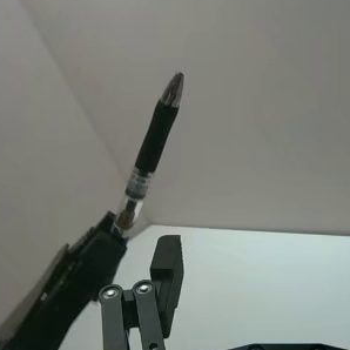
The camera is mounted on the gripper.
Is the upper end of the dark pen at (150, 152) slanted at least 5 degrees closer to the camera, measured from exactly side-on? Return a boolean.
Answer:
true
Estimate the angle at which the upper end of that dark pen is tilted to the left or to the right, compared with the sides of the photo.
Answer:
20 degrees right
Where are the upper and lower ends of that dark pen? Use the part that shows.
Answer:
(179, 72) and (121, 234)
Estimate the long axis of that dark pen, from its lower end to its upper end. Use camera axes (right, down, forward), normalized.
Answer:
[0.33, -0.87, -0.38]
